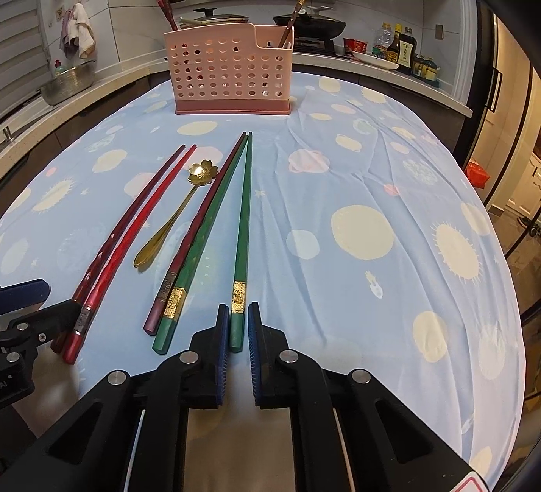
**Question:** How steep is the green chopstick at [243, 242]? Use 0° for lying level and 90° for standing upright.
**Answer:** 1 degree

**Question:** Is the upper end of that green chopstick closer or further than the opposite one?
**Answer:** Further

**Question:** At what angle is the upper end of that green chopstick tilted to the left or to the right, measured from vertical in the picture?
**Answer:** Right by 4 degrees

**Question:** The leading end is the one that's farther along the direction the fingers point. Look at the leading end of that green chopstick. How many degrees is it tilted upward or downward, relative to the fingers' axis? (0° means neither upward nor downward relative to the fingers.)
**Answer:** Up by 39 degrees

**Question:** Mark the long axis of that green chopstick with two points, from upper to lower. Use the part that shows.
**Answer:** [250, 132] and [234, 352]

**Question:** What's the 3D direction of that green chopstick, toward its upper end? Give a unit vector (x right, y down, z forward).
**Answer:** x=-0.01, y=-0.78, z=0.63

